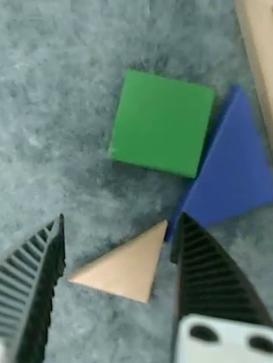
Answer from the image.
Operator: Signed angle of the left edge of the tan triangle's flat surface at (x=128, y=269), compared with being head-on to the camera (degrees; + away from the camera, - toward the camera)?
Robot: 3
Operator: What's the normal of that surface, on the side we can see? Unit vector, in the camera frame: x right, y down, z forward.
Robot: x=-0.03, y=0.03, z=-1.00
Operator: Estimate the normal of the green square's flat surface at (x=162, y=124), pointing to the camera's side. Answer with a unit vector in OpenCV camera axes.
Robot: x=0.09, y=0.05, z=-0.99
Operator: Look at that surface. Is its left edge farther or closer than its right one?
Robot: closer
